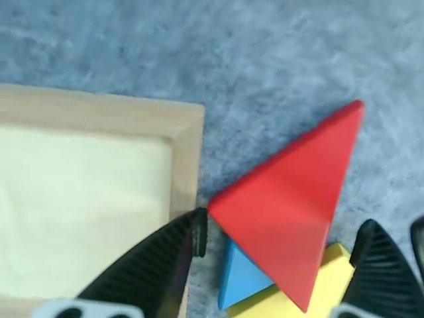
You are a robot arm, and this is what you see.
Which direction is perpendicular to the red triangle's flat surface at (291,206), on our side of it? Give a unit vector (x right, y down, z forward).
[-0.06, 0.40, -0.91]
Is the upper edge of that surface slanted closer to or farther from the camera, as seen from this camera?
closer to the camera
